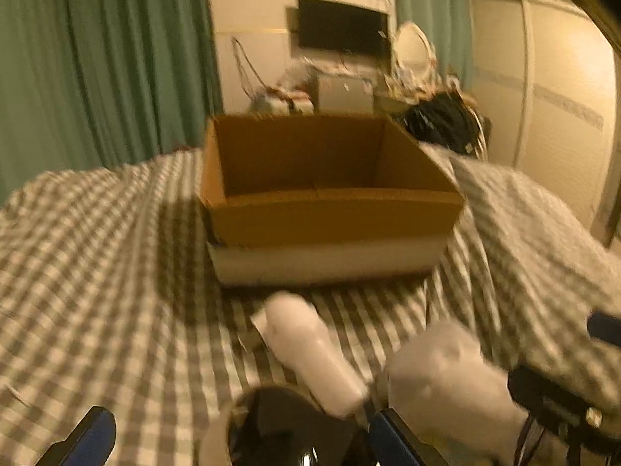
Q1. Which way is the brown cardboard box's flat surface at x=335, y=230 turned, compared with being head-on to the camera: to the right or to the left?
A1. Right.

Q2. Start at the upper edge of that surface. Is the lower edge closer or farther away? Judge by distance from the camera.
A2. Farther away.

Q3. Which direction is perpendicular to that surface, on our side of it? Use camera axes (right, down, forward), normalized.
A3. x=0.22, y=0.63, z=-0.75

